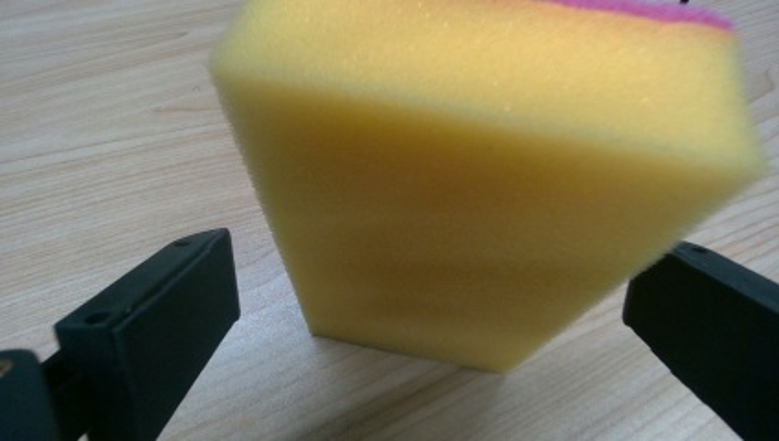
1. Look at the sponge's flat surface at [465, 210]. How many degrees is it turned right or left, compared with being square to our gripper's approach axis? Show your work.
Normal (right, down, forward): (-0.20, 0.81, -0.55)
Fingers: (0.00, -0.30, 0.95)
Result: left by 14°
